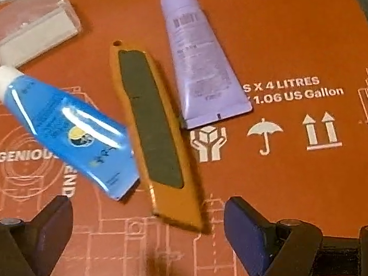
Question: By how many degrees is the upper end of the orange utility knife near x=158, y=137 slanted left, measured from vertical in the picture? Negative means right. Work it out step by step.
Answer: Ends: upper x=126, y=37; lower x=190, y=236
Result: 18

